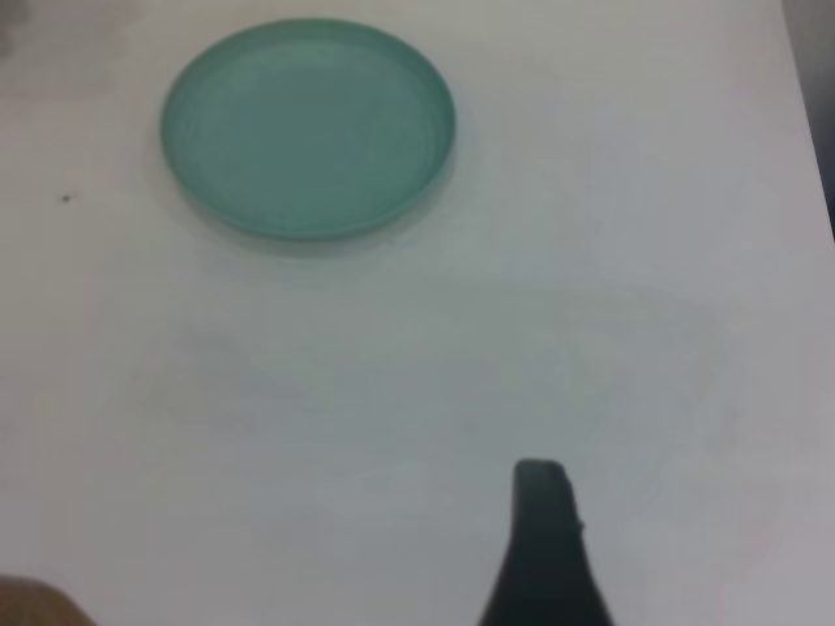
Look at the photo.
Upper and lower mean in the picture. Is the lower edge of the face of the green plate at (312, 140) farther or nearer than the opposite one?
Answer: Nearer.
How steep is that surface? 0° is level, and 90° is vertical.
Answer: 2 degrees.
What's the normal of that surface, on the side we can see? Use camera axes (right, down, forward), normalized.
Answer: x=0.03, y=-0.49, z=-0.87
